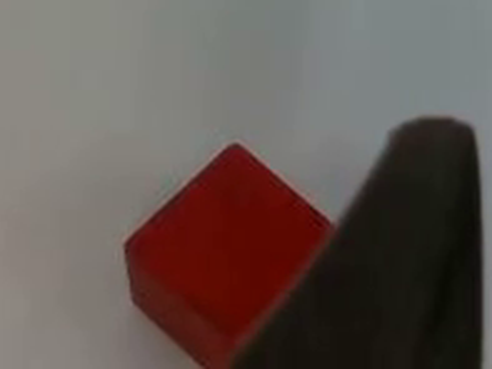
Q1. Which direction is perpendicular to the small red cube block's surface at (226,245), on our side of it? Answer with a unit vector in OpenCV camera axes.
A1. x=-0.03, y=-0.46, z=-0.89

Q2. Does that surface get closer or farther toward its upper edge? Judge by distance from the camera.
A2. farther

